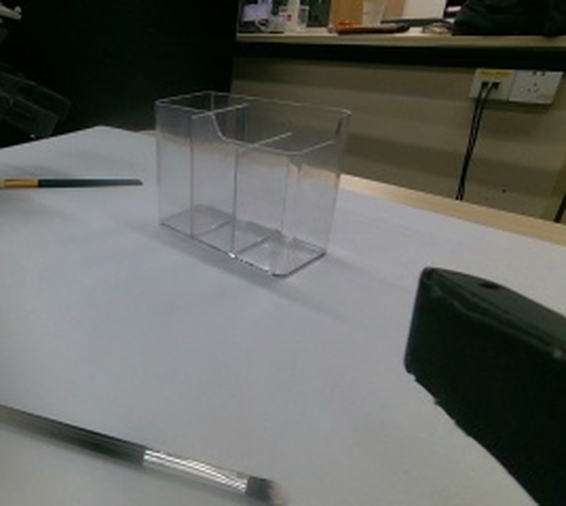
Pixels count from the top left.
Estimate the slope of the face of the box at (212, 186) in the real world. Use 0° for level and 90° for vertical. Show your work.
Normal (right, down, forward): (-0.59, 0.33, -0.74)
Up: (0.10, -0.89, -0.45)
Result: 89 degrees

